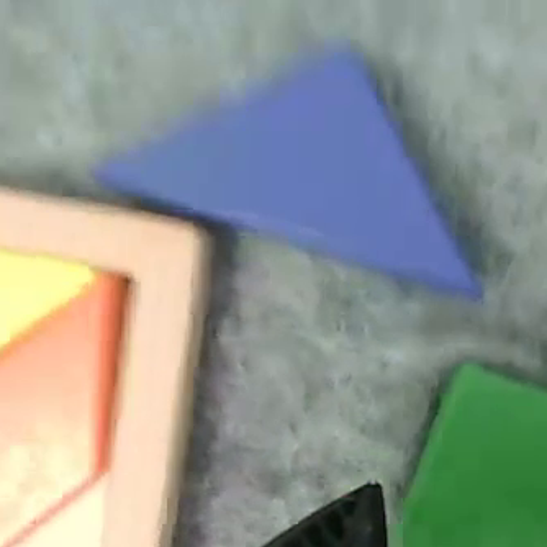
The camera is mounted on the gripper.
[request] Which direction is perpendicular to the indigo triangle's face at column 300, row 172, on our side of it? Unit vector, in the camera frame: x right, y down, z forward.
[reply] (-0.17, -0.04, -0.99)
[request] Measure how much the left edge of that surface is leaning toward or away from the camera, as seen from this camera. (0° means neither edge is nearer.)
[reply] away by 7°
